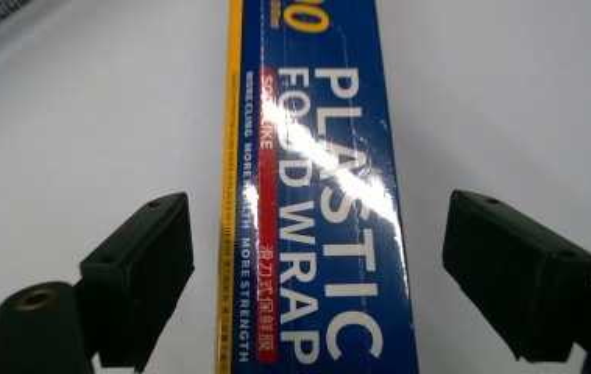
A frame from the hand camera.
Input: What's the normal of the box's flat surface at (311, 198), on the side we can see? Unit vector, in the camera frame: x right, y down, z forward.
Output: (-0.01, -0.29, -0.96)
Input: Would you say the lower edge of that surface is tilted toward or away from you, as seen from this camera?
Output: toward
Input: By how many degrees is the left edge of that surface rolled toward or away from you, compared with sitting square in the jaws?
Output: 2° away
